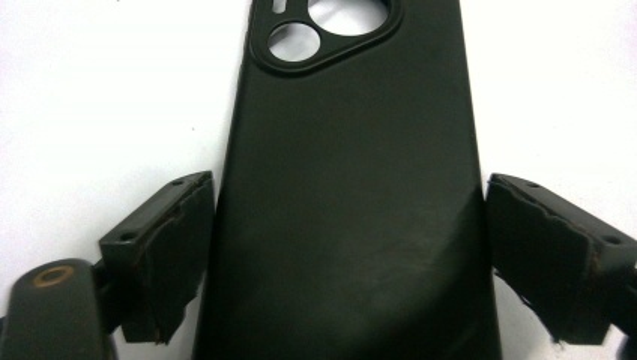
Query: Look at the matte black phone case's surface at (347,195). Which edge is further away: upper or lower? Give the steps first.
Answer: Normal (right, down, forward): (0.03, -0.32, -0.95)
Result: the upper edge
